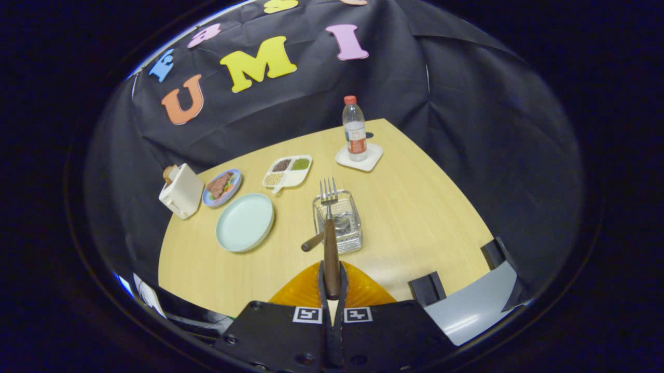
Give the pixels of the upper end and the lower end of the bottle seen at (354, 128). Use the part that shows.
(350, 95) and (357, 161)
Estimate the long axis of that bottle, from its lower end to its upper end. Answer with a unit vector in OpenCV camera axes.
(-0.15, -0.78, -0.61)
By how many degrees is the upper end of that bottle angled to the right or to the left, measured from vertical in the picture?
6 degrees left
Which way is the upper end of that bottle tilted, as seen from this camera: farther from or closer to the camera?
closer
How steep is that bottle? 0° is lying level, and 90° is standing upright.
81 degrees
